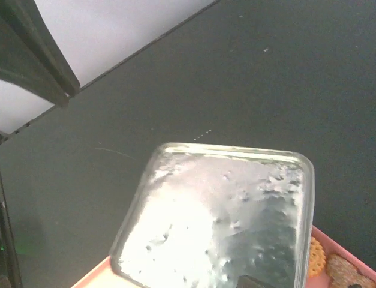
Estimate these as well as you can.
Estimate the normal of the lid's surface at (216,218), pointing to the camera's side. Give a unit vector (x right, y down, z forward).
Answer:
x=-0.30, y=-0.57, z=-0.76
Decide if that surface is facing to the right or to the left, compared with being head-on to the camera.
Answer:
To the left
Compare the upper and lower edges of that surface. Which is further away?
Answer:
The upper edge
